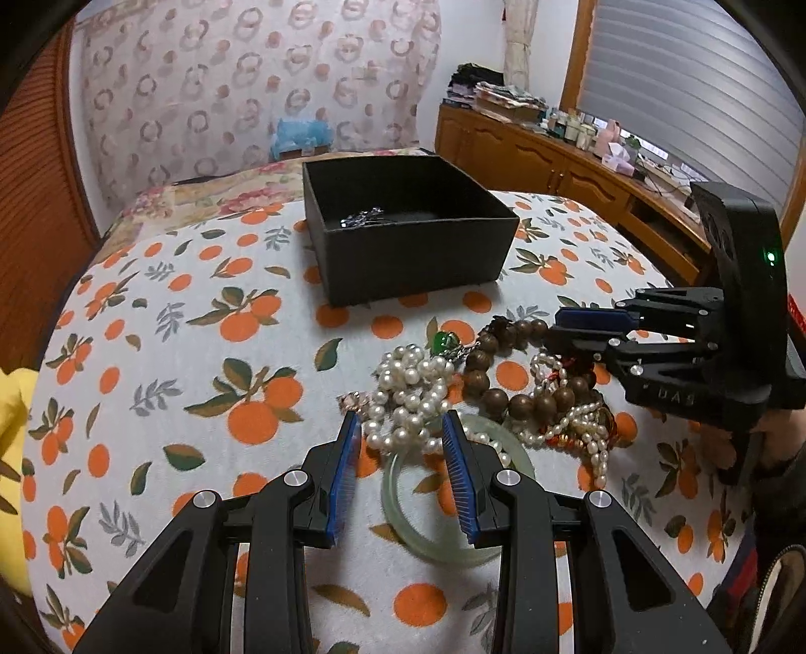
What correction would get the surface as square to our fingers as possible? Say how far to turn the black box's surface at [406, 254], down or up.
Turn it 38° up.
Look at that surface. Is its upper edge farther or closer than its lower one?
Closer.
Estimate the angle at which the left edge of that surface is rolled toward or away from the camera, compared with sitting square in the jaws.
20° toward.
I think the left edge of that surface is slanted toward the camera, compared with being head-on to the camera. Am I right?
Yes.
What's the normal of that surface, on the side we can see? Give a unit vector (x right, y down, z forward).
(0.34, 0.73, -0.59)
